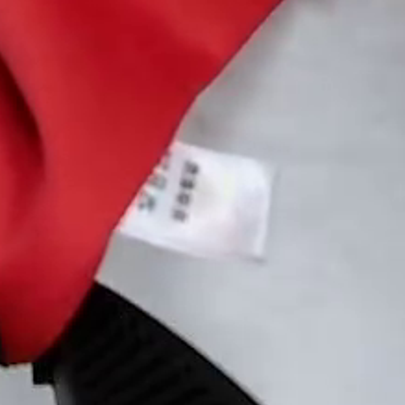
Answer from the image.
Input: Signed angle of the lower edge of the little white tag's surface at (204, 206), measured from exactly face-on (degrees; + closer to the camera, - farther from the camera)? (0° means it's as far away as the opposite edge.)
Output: -7
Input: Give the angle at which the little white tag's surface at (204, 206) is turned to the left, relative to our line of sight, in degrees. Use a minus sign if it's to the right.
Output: 3
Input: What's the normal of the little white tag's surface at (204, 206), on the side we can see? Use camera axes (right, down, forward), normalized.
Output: x=-0.06, y=0.12, z=-0.99
